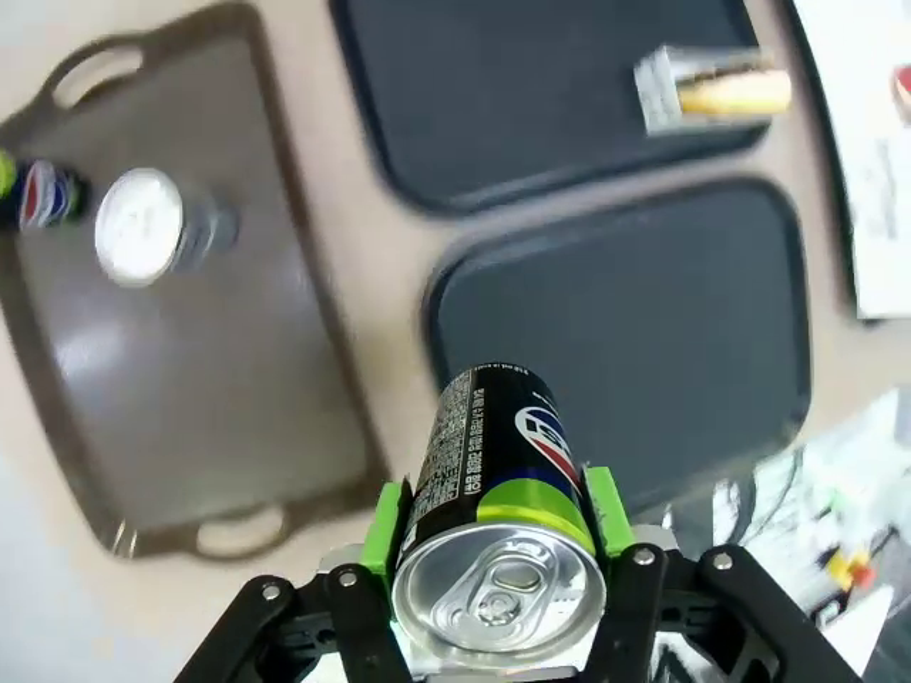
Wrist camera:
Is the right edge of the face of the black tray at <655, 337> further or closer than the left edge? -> further
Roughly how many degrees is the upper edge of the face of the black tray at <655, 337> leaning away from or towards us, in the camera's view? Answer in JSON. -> {"direction": "towards", "degrees": 15}
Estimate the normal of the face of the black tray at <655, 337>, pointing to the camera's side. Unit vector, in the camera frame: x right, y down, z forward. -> (0.11, 0.23, -0.97)
